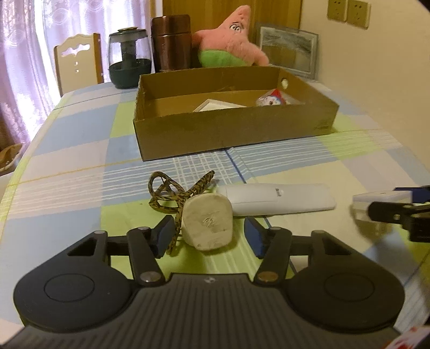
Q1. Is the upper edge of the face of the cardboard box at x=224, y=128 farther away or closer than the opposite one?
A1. Closer

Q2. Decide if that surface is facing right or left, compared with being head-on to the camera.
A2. Right

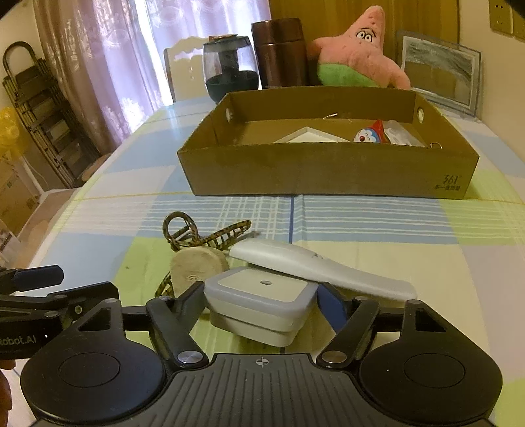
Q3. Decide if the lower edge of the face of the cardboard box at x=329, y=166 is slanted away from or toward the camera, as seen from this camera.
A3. Away from the camera

